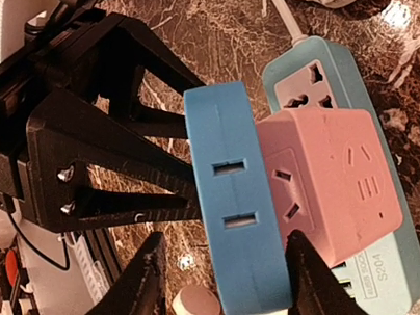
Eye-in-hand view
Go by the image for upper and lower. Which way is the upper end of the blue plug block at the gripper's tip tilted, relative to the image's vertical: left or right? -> left
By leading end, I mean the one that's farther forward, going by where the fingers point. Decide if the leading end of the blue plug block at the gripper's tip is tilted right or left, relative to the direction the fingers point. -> left
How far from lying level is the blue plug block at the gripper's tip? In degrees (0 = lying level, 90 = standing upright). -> 3°
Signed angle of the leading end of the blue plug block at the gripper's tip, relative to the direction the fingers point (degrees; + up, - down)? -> 36
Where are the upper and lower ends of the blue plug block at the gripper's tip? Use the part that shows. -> (211, 85) and (262, 314)
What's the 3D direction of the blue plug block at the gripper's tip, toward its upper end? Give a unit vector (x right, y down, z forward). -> (-0.19, -0.95, 0.24)
